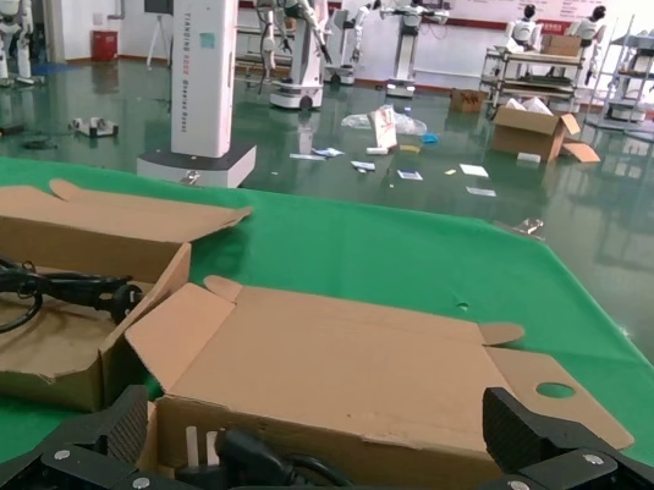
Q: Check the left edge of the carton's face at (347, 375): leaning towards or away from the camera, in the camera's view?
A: towards
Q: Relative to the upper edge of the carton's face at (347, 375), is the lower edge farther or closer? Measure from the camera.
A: closer
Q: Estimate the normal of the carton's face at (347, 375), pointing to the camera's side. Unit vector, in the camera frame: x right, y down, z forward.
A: x=0.15, y=-0.96, z=-0.23
